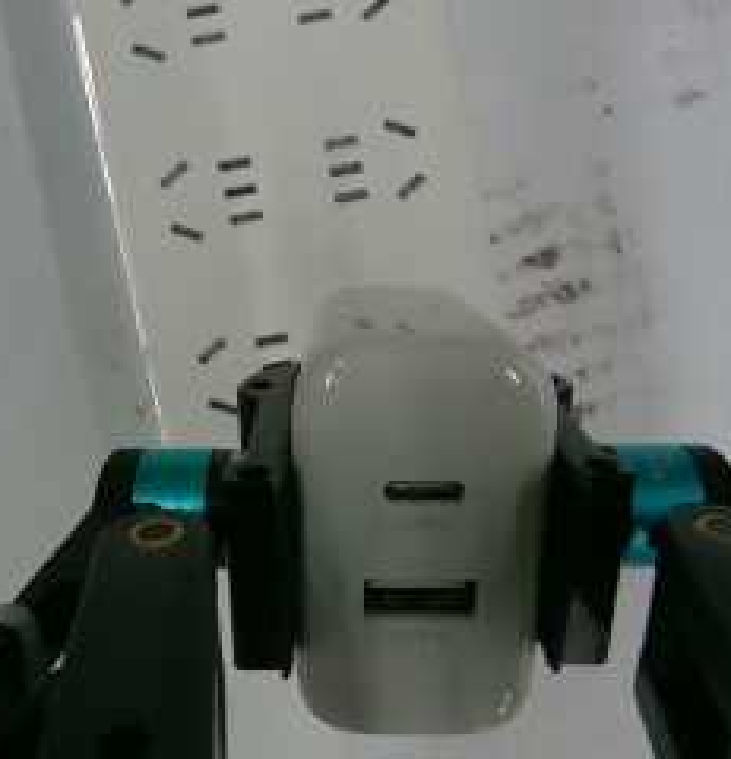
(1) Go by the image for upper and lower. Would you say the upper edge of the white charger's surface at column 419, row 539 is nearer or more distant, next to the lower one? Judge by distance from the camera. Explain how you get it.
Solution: Normal (right, down, forward): (0.05, 0.25, -0.97)
Result: nearer
